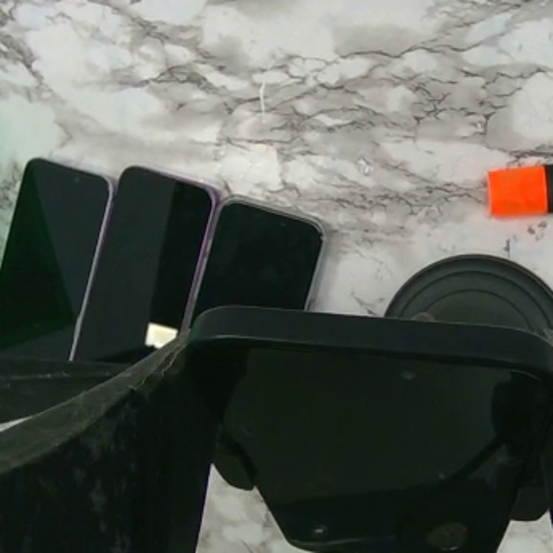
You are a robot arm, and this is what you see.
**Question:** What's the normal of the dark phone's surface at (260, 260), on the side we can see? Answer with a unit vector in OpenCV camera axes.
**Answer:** (-0.38, 0.00, -0.92)

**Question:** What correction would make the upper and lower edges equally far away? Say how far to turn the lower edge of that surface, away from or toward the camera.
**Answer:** turn it away from the camera by 2 degrees

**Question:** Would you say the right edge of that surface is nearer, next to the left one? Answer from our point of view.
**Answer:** yes

